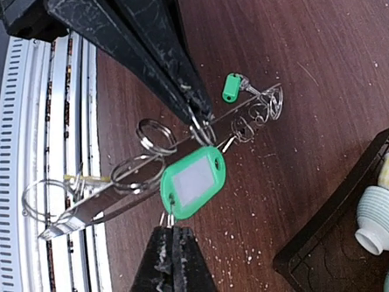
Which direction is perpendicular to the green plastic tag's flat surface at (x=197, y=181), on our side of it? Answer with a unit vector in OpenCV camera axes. (0.59, 0.00, -0.81)
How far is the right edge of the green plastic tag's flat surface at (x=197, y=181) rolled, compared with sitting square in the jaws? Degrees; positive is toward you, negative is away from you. -32
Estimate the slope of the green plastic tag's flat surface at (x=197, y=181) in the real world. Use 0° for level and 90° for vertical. 31 degrees.
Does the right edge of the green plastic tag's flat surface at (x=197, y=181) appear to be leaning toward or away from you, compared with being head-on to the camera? Away.
